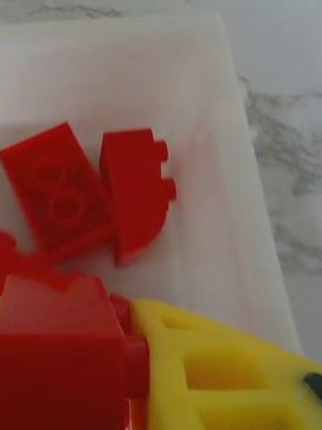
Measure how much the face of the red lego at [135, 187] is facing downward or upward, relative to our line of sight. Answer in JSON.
{"direction": "up", "degrees": 21}
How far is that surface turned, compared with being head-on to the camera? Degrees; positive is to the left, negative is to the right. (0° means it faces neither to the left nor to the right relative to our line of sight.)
-7
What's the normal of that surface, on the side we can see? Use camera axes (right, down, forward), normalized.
x=0.16, y=-0.30, z=-0.94
